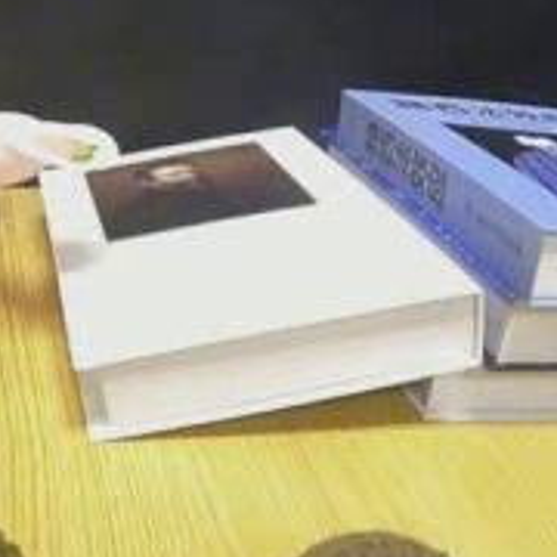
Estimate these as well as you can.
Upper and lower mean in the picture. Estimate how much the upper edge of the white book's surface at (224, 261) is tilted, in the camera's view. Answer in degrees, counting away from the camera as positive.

64

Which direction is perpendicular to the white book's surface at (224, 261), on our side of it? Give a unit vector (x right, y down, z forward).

x=-0.12, y=-0.88, z=-0.46

